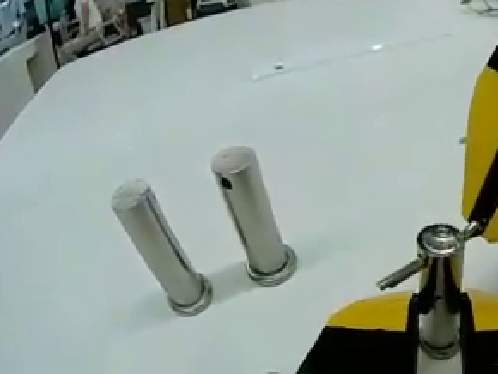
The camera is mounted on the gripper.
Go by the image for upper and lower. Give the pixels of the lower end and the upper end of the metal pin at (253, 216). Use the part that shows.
(280, 283) and (230, 148)

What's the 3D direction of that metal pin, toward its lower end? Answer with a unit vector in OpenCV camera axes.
[0.26, 0.78, 0.57]

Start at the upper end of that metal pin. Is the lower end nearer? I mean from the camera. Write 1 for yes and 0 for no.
0

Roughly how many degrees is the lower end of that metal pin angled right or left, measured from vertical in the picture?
right by 21°

